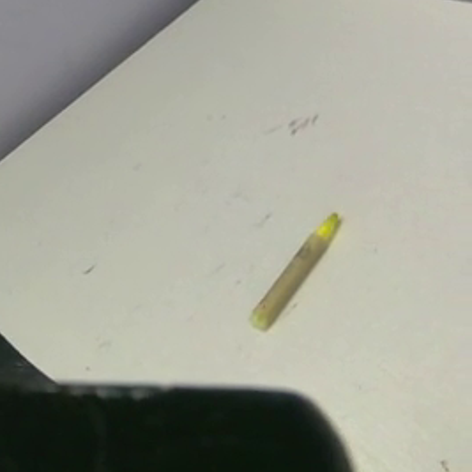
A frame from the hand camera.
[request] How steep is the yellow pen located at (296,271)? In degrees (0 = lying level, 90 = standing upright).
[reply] 2 degrees.
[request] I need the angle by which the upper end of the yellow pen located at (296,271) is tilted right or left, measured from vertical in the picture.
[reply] 36 degrees right.
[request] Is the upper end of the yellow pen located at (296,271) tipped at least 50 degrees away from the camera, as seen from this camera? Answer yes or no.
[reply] No.
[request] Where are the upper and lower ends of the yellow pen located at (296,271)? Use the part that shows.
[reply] (338,214) and (255,327)
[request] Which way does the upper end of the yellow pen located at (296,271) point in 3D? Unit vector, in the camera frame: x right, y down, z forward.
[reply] [0.52, -0.71, 0.48]
